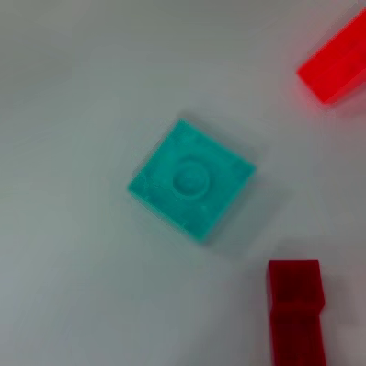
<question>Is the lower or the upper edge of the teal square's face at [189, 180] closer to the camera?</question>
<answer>lower</answer>
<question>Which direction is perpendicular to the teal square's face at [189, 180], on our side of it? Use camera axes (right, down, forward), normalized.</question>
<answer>(0.02, -0.24, -0.97)</answer>
